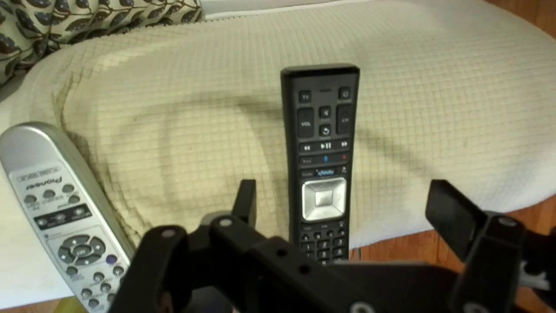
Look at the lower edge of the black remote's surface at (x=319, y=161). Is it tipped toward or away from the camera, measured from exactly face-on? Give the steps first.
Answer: Normal (right, down, forward): (0.14, 0.36, -0.92)
Result: away
